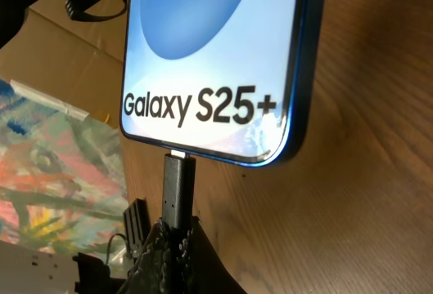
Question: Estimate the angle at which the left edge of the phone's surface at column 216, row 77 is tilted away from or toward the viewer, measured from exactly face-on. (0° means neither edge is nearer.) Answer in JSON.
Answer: {"direction": "away", "degrees": 42}

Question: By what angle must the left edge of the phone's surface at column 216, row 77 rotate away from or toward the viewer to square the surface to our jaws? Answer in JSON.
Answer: {"turn": "toward", "degrees": 50}

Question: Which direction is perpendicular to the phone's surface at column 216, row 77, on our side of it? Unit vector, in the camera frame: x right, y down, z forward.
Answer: x=-0.65, y=-0.01, z=-0.76

